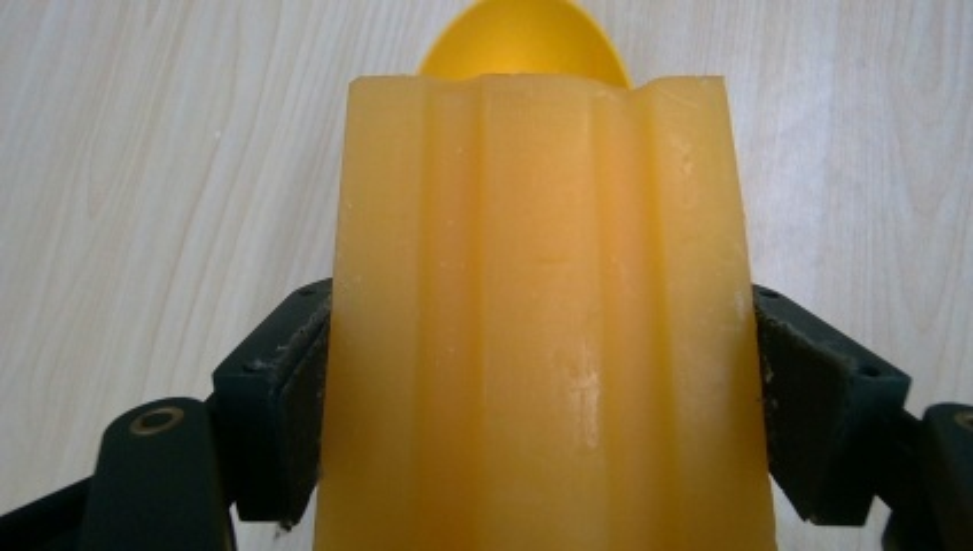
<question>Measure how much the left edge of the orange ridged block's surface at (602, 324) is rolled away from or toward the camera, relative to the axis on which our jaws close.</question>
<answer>2 deg toward the camera</answer>
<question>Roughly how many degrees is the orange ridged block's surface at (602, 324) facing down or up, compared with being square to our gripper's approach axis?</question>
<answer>27 deg up</answer>
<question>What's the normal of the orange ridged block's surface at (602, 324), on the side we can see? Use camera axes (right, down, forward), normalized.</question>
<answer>x=0.04, y=-0.16, z=-0.99</answer>
